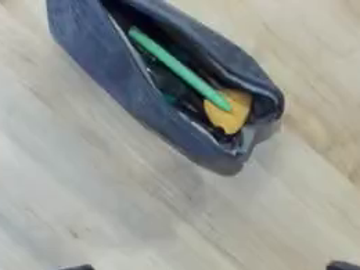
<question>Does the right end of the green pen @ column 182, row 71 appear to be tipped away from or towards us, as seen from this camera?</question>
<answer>Towards us.</answer>
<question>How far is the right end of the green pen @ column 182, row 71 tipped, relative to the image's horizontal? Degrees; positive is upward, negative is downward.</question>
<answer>-39</answer>
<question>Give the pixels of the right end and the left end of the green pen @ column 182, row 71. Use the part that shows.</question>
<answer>column 231, row 110 and column 129, row 29</answer>
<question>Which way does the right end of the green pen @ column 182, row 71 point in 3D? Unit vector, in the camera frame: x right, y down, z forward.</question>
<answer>(0.78, 0.61, -0.12)</answer>
